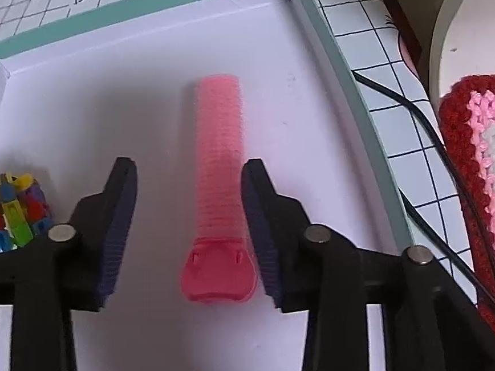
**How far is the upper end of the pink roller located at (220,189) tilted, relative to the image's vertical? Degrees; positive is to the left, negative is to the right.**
0

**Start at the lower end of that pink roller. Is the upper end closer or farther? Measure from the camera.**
Farther.

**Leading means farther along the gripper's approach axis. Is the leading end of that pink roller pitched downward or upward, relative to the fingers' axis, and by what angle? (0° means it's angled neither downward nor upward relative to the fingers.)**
33° up.

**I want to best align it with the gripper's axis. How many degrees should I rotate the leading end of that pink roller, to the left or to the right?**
Turn it 3° left.

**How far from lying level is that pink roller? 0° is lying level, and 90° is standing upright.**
3°.

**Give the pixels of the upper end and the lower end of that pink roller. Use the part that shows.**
(218,75) and (218,302)

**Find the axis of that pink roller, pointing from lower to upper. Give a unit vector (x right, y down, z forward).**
[-0.05, -0.91, 0.41]

